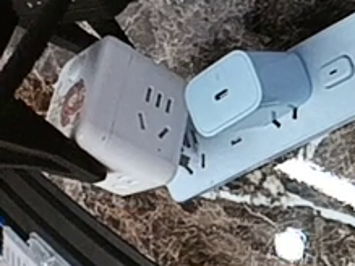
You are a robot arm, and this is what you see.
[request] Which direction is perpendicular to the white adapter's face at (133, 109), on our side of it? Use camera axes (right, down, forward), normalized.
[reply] (0.60, -0.20, -0.78)
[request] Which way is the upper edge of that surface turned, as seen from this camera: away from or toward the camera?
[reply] away
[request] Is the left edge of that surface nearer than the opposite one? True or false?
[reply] true
